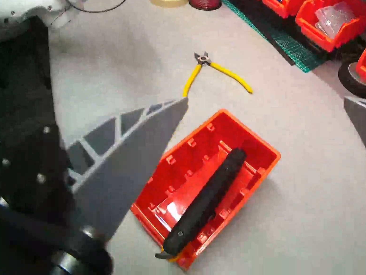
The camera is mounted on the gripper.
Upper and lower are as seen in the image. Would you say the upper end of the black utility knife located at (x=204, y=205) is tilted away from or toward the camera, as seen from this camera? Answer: away
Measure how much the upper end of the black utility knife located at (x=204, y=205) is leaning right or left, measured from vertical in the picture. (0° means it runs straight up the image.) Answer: right by 36°
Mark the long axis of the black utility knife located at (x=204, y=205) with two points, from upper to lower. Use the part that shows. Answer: (x=242, y=150) and (x=161, y=261)
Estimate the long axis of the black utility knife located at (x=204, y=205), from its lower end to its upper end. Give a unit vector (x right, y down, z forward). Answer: x=0.60, y=-0.53, z=0.59
